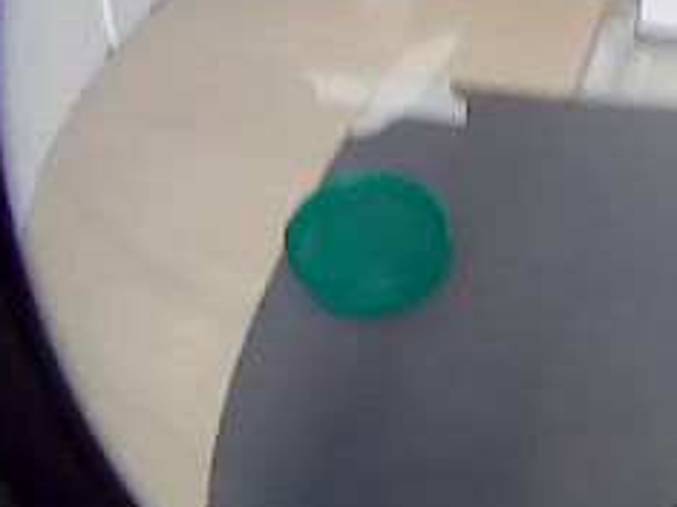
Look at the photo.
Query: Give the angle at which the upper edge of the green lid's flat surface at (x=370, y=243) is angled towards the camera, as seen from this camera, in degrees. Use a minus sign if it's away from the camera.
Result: -46
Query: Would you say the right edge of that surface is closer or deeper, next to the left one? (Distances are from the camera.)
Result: closer
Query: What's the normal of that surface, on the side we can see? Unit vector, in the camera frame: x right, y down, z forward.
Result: x=-0.28, y=-0.69, z=-0.67
